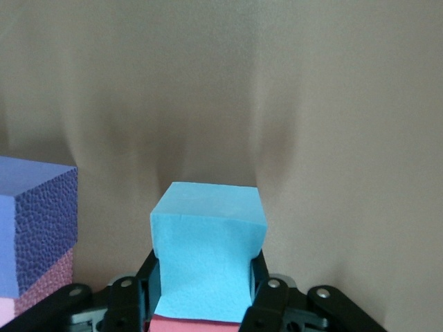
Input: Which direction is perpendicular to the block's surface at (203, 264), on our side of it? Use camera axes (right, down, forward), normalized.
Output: [0.00, 0.26, -0.96]
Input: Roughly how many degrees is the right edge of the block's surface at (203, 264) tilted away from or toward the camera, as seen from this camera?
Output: toward by 4°
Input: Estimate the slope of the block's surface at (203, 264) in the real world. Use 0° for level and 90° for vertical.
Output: 2°
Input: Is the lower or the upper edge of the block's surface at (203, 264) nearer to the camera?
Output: upper
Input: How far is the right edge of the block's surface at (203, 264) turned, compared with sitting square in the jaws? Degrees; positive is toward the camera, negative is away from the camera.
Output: 0
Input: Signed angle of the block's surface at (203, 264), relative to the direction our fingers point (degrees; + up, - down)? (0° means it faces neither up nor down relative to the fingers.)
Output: -11
